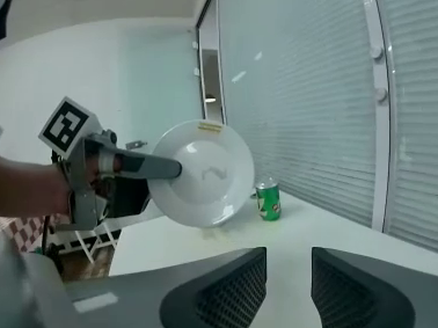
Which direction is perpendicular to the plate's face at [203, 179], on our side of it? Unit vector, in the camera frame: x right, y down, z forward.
(-0.07, -0.09, -0.99)
